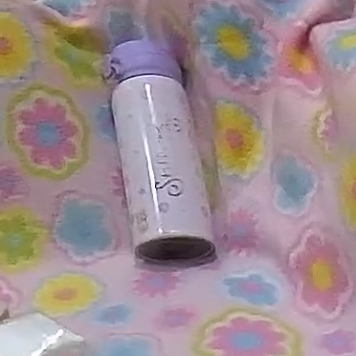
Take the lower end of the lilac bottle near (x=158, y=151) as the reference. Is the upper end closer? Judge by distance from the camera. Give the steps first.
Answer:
Ends: upper (x=133, y=40); lower (x=179, y=264)
Axis, lower to upper (right, down, forward): [-0.13, -0.88, 0.46]
Result: Nope
